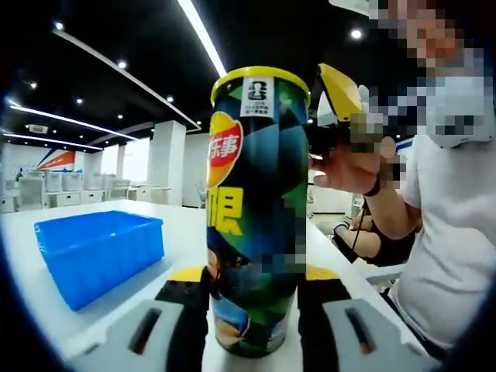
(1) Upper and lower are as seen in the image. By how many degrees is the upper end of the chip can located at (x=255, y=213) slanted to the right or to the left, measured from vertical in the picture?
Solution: Right by 3 deg
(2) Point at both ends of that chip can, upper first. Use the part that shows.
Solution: (x=262, y=66) and (x=246, y=357)
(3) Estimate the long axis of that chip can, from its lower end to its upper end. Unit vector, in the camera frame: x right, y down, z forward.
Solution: [0.05, -1.00, 0.00]
